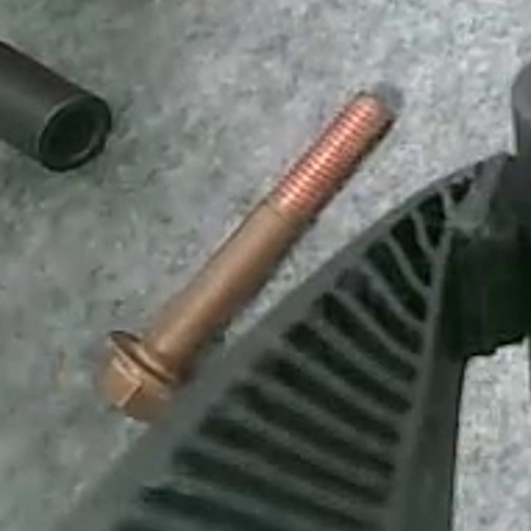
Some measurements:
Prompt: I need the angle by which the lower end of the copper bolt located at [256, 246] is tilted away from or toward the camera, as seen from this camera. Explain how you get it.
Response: Ends: lower [114, 406]; upper [383, 102]
Axis, upper to lower (right, down, forward): (-0.64, 0.76, 0.13)
Result: 7 deg away from the camera

